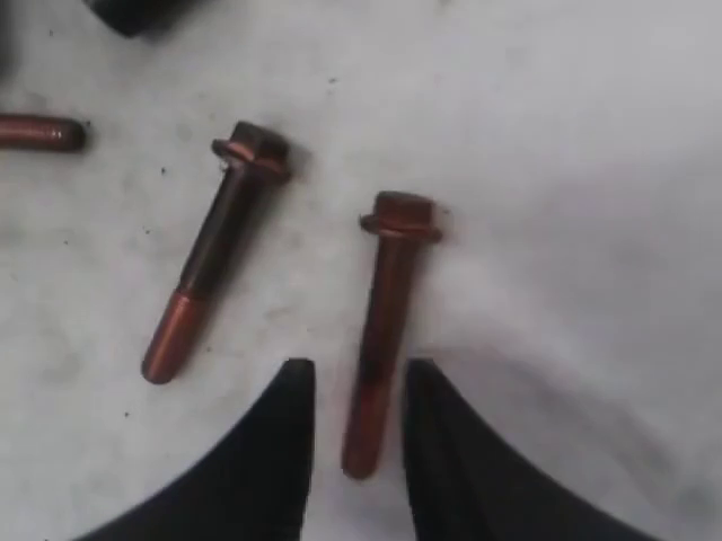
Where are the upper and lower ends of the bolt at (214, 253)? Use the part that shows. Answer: (270, 131) and (153, 383)
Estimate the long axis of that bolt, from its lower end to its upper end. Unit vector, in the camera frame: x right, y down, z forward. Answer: (0.46, -0.85, -0.28)
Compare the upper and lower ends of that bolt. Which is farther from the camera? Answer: The lower end.
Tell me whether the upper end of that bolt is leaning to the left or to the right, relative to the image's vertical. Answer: To the right.
